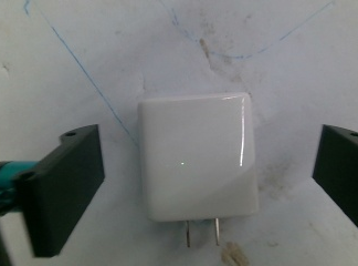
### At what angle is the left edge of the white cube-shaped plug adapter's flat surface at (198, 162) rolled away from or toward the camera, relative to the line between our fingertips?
Away from the camera by 2°

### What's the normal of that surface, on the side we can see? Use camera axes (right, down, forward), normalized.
[-0.06, -0.04, -1.00]

